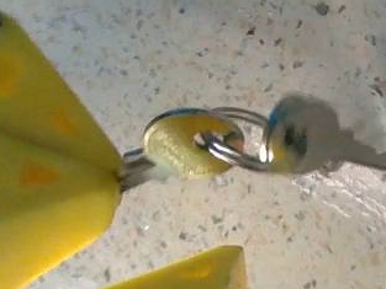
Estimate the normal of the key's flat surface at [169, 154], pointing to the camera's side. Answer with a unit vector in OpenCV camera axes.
x=-0.12, y=0.65, z=-0.75
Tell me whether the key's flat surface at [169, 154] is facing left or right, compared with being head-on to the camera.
left
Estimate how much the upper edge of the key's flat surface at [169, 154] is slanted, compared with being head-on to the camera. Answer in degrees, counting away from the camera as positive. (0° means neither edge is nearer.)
-42
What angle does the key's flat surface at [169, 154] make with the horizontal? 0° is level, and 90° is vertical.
41 deg
